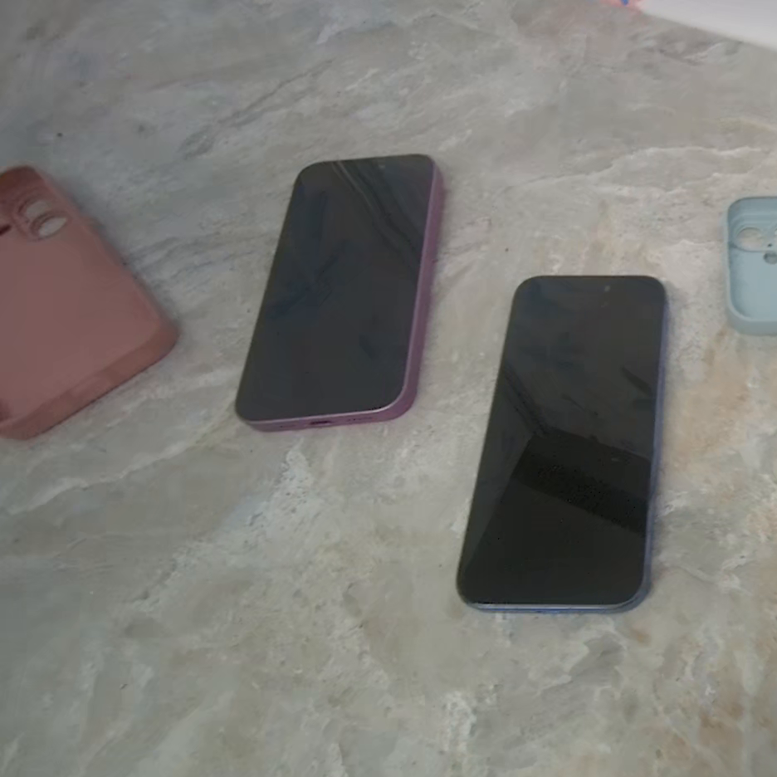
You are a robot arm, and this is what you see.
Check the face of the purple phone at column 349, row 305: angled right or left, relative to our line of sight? left
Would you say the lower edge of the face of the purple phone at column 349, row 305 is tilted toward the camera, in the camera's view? yes
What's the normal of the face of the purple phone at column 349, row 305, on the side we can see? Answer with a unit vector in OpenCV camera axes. [-0.48, -0.53, -0.70]
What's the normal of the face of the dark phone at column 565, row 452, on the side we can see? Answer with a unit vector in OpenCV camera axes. [-0.48, -0.53, -0.70]
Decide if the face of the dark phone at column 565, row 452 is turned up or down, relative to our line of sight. up
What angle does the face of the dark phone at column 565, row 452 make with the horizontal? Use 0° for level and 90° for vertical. 2°
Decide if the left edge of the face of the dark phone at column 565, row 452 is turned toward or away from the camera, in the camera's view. away from the camera
